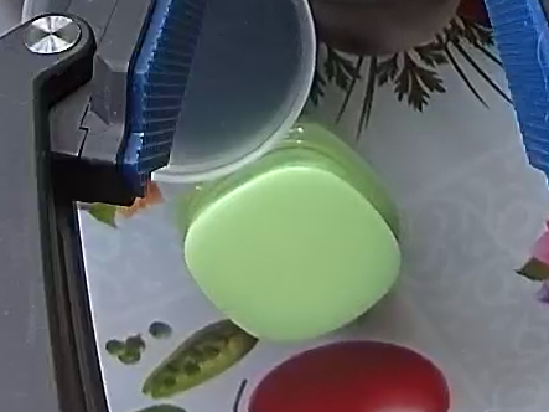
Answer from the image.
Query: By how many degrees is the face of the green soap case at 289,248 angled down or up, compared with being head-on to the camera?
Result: 23 deg down
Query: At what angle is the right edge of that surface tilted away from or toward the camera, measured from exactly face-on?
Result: 2 deg away
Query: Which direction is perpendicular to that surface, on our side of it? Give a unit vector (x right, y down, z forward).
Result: x=0.02, y=0.33, z=-0.94
